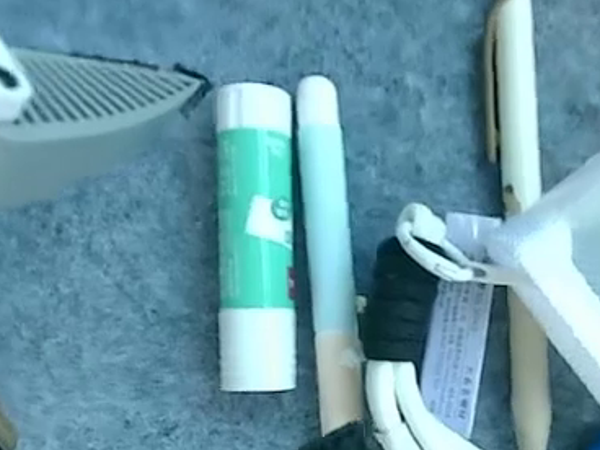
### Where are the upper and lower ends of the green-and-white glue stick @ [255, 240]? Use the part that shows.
[250, 83] and [259, 391]

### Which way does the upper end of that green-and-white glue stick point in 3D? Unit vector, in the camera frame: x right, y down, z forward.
x=-0.02, y=-0.99, z=0.13

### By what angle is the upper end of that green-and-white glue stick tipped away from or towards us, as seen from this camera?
Away by 7 deg.

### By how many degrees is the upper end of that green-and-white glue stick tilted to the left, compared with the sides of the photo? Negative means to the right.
2

